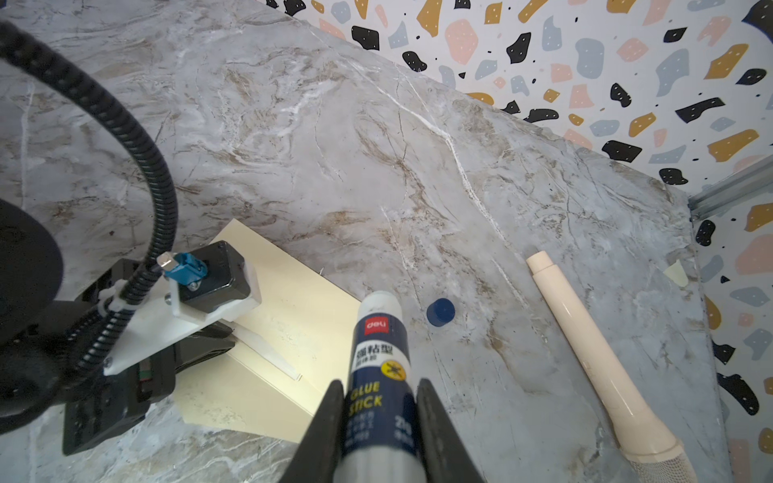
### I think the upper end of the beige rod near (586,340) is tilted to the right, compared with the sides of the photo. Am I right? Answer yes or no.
No

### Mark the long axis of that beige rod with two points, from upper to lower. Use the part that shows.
(534,255) and (660,461)

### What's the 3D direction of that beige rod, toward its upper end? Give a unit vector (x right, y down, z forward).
[-0.33, -0.85, 0.42]

